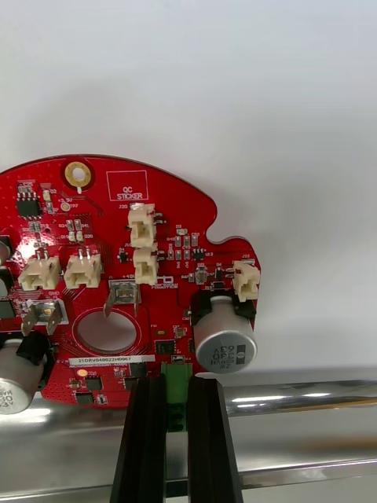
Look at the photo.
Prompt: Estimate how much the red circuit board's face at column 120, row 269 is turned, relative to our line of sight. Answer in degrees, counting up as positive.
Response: -28

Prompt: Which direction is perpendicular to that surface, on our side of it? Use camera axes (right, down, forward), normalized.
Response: [0.11, 0.42, -0.90]

